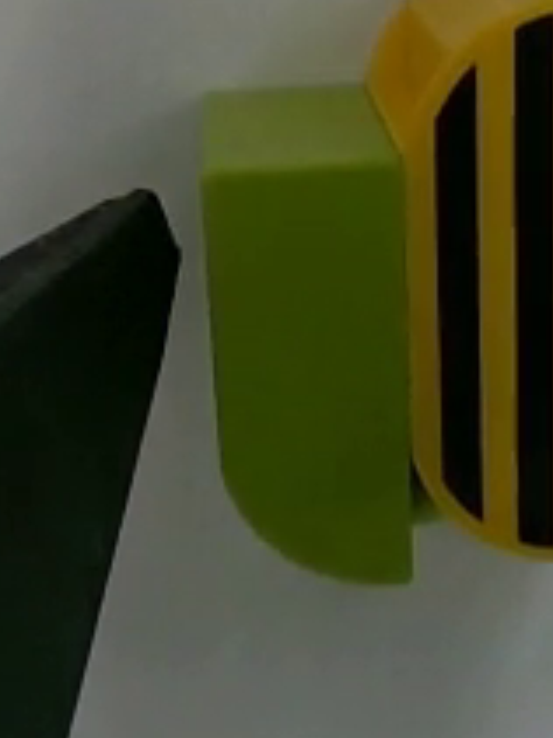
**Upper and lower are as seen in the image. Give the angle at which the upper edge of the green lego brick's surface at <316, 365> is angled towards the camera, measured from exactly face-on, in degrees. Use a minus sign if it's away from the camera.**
26

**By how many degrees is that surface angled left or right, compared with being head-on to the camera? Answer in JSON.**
{"direction": "right", "degrees": 5}

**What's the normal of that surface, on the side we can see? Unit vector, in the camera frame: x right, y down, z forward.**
x=0.05, y=0.44, z=-0.90

